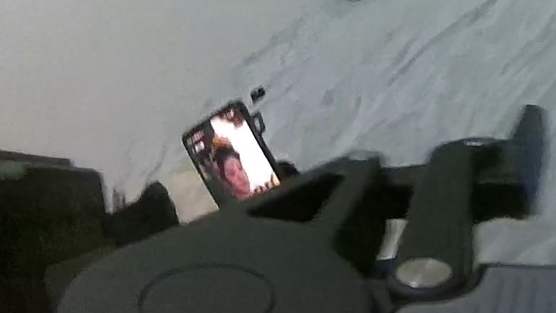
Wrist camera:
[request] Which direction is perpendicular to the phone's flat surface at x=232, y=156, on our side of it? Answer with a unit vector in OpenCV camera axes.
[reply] [-0.40, 0.17, -0.90]
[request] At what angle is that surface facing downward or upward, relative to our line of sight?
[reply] 11 degrees down.
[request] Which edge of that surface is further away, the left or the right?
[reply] Left.
